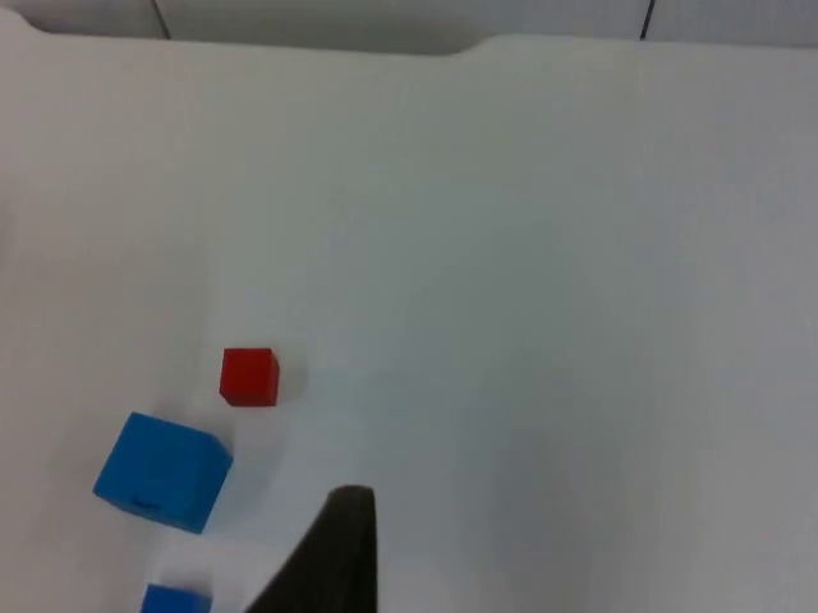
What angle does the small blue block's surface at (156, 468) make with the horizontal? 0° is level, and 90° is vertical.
2 degrees

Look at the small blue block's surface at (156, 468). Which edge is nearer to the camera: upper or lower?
the lower edge

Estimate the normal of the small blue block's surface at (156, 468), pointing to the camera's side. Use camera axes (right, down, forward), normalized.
[0.01, -0.50, -0.87]

